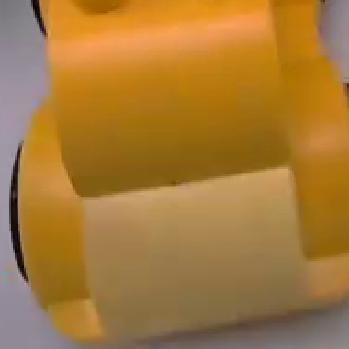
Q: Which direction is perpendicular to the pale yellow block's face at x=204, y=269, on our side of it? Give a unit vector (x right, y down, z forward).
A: [-0.06, 0.63, -0.77]
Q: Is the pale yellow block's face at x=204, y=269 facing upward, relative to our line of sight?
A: no
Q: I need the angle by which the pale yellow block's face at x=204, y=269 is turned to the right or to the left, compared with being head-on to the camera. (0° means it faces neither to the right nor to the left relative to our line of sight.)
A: 2 degrees left
